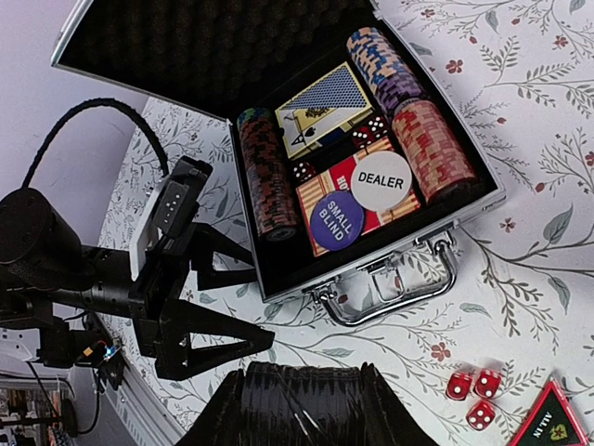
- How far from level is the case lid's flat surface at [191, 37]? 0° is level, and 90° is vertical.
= 81°.
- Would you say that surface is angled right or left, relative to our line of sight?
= Right.
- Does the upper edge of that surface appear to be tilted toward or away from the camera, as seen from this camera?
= Toward.
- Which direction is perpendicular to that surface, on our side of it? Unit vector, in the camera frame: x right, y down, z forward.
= (0.41, 0.85, -0.32)
